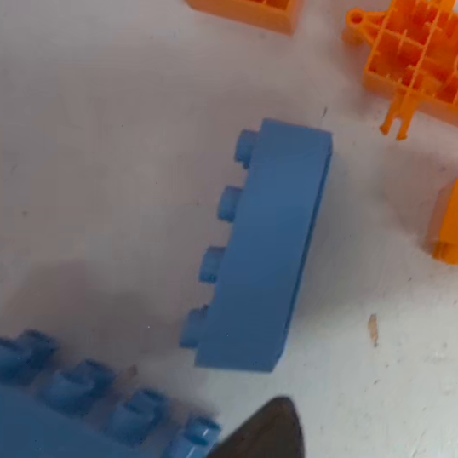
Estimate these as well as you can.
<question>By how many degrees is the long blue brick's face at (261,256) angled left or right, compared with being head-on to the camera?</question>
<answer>6° left</answer>
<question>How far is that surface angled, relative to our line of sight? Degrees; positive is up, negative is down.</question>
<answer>0</answer>
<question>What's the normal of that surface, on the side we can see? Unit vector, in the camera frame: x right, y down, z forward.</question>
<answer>x=-0.15, y=-0.04, z=-0.99</answer>
